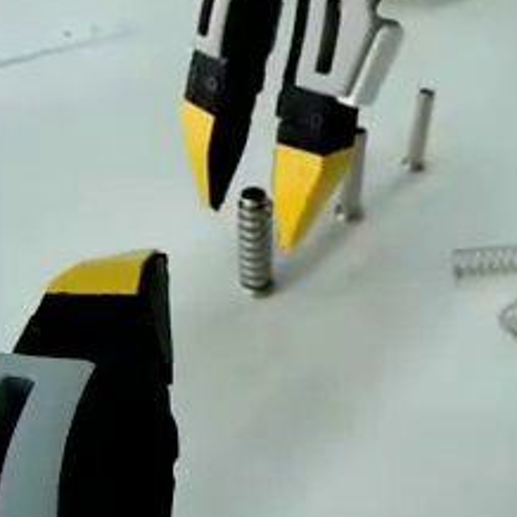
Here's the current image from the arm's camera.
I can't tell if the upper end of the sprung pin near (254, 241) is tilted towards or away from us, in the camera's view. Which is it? Towards us
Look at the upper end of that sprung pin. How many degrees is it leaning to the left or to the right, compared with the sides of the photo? 0°
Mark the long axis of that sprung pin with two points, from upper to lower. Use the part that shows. (255, 188) and (255, 295)
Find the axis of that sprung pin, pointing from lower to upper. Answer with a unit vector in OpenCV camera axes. [0.01, -0.70, -0.71]
